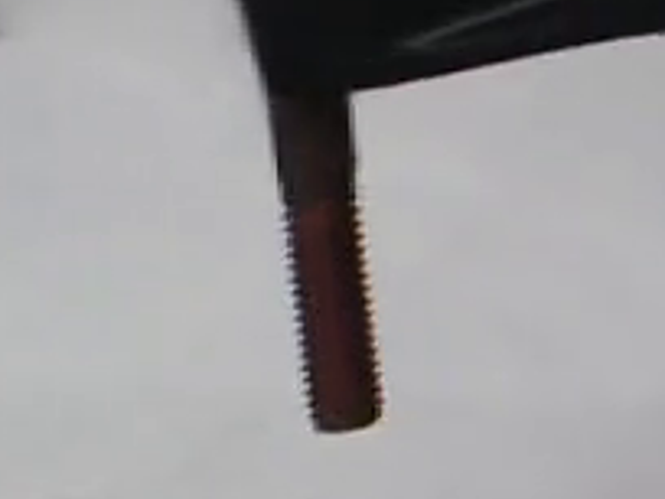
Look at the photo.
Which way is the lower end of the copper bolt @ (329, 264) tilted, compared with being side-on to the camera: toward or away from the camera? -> away
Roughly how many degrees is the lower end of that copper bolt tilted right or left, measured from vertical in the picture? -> 8 degrees right
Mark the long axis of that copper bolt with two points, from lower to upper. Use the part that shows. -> (351, 428) and (306, 93)
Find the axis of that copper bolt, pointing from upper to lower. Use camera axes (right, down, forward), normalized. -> (0.14, 0.95, 0.29)
